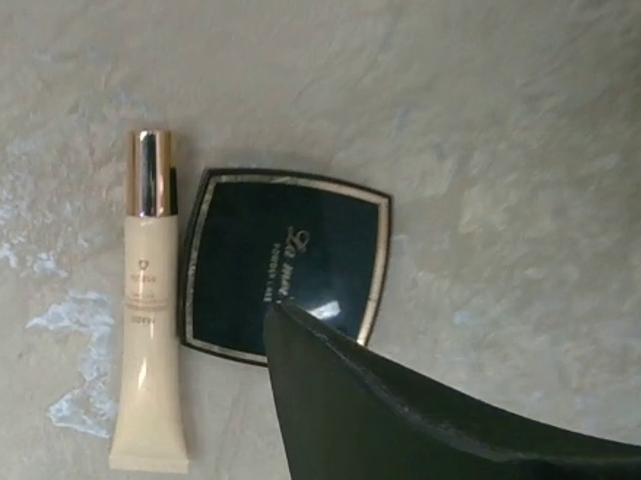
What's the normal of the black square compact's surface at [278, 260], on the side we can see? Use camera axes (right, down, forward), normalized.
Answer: x=0.21, y=0.11, z=-0.97
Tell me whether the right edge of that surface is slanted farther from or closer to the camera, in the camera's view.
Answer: farther
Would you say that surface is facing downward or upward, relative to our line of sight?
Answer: down
